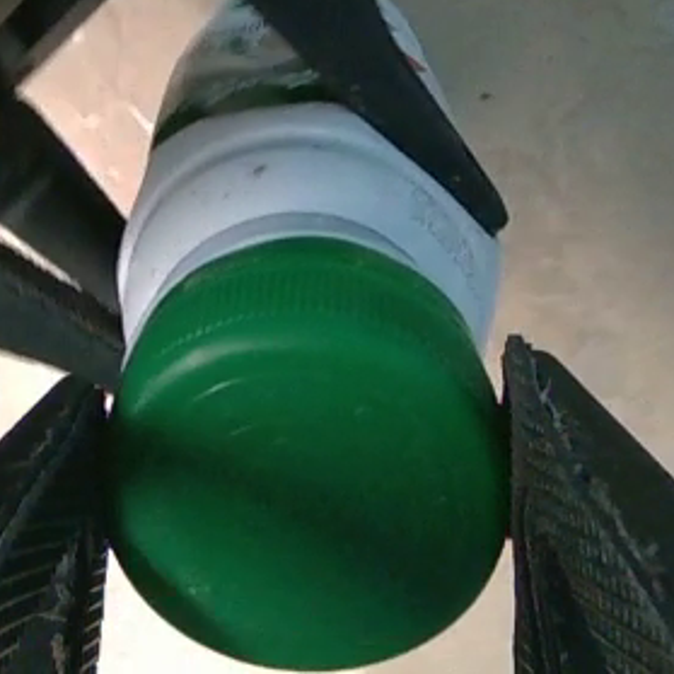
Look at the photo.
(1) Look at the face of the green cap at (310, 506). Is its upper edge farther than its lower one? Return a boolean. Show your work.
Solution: Normal (right, down, forward): [0.00, 0.44, -0.90]
Result: false
